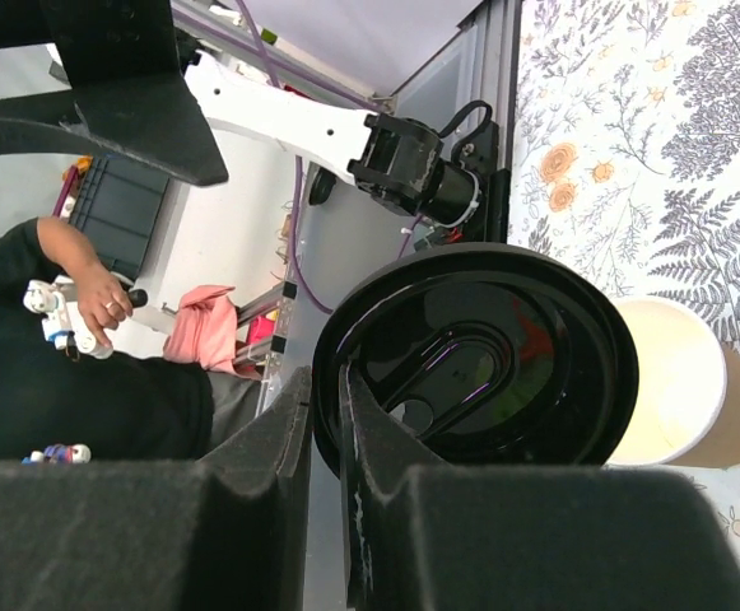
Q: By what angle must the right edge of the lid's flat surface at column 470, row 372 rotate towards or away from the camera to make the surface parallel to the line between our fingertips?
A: Turn it away from the camera by 2°
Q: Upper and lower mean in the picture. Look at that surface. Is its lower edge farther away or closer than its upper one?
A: Farther away
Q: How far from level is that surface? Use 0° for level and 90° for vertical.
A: 72°
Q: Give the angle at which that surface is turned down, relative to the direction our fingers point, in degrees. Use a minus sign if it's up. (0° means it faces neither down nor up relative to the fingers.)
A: -25
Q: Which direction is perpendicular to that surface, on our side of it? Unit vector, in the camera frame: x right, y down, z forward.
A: (0.02, 0.41, -0.91)
